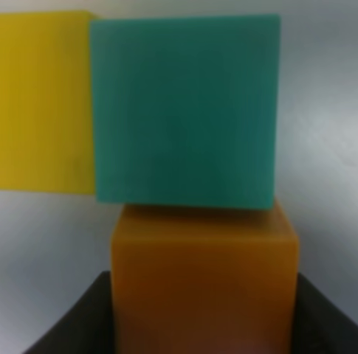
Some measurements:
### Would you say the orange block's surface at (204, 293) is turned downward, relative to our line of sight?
yes

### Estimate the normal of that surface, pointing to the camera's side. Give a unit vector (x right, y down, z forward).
(-0.01, 0.24, -0.97)

